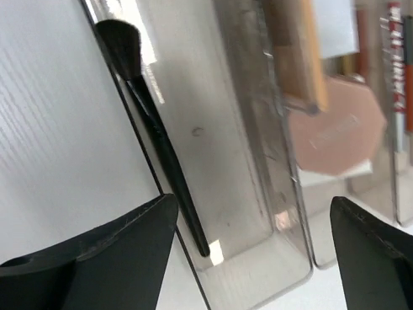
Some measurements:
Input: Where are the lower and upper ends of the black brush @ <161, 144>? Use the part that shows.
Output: <208, 255> and <110, 19>
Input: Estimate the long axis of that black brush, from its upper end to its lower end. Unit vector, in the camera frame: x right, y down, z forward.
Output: x=0.31, y=0.88, z=0.36
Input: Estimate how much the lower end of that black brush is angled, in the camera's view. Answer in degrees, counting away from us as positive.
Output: 19
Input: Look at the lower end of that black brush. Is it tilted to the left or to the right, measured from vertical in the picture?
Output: right
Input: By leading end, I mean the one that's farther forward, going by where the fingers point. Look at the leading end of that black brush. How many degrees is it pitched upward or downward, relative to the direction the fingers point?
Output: up by 66 degrees
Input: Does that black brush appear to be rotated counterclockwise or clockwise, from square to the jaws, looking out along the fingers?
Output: CCW
